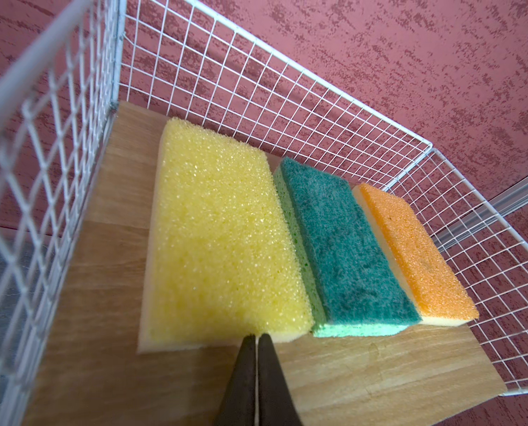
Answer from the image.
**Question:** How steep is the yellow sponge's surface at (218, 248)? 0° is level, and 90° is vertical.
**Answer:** 3 degrees

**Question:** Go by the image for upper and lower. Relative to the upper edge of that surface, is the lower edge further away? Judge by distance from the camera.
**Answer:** no

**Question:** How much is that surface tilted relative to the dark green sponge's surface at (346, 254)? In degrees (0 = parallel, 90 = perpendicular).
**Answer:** 3 degrees

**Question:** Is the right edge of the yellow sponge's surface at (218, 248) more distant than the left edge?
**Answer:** yes

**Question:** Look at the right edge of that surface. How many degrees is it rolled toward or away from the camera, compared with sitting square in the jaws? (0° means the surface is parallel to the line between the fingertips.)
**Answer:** away from the camera by 27 degrees

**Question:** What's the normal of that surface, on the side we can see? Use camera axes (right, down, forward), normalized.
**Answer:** (0.48, -0.58, -0.66)

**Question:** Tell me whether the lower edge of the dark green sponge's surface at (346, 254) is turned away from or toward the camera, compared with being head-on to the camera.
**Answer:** toward the camera

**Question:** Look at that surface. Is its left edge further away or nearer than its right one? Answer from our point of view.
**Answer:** nearer

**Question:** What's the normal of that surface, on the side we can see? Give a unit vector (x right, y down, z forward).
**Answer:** (0.46, -0.63, -0.63)

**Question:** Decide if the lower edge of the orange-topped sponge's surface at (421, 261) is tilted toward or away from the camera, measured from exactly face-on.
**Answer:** toward the camera

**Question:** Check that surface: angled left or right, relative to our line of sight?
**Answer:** right

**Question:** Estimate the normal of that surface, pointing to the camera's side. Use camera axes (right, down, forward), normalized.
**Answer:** (0.49, -0.61, -0.63)

